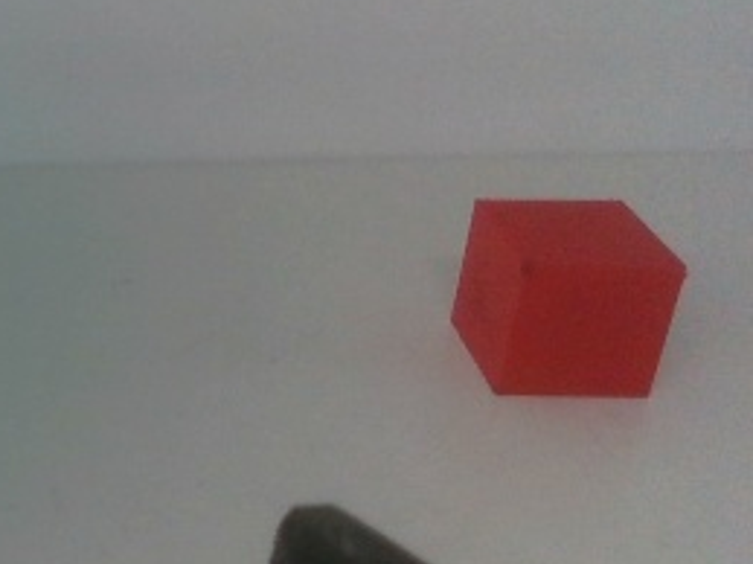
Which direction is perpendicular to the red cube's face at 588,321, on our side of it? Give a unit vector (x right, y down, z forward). (0.25, 0.49, -0.84)
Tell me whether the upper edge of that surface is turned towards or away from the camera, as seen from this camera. towards the camera
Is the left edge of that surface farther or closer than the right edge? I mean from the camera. closer
